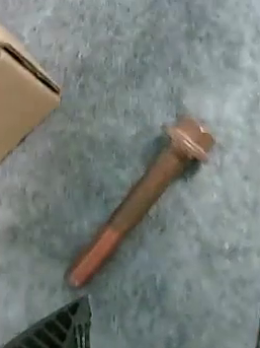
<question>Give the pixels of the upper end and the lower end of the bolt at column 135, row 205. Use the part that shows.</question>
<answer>column 203, row 124 and column 69, row 284</answer>
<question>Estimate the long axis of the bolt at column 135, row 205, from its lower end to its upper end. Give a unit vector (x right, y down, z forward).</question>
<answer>[0.63, -0.77, -0.13]</answer>
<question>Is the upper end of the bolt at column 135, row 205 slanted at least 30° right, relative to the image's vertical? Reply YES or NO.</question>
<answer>YES</answer>
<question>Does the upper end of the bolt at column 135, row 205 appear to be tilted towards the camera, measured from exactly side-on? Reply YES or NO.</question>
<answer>YES</answer>
